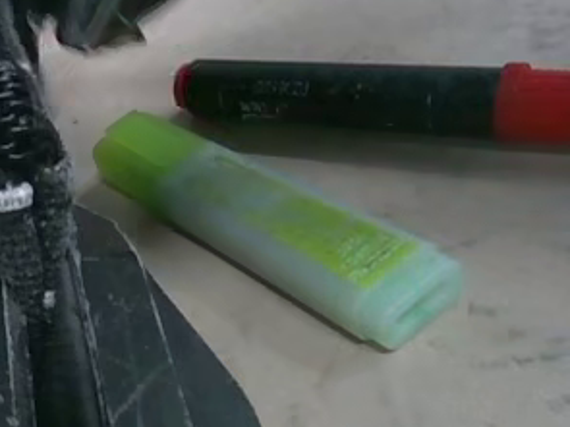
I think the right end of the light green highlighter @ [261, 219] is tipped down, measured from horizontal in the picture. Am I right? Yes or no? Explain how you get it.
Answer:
Ends: right [441, 321]; left [105, 130]
Result: yes
